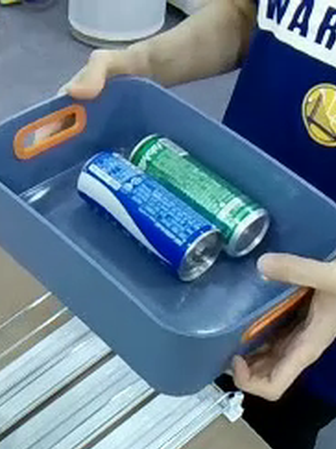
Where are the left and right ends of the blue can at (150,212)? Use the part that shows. (86,162) and (213,263)
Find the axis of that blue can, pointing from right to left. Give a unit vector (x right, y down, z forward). [-0.70, -0.57, 0.44]
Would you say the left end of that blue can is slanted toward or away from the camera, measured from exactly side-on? away from the camera
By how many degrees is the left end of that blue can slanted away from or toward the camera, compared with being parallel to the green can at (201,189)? 0°
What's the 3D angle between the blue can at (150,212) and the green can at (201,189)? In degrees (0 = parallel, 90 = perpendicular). 0°
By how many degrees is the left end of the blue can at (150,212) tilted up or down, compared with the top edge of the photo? 38° up
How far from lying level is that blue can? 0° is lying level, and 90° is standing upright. 1°
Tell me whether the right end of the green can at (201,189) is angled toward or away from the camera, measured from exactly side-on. toward the camera
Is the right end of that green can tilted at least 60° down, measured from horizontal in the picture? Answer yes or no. no
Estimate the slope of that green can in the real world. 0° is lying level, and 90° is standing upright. 0°
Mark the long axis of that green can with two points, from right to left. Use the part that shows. (263,237) and (139,142)
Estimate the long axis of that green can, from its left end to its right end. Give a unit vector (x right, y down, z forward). [0.69, 0.57, -0.44]
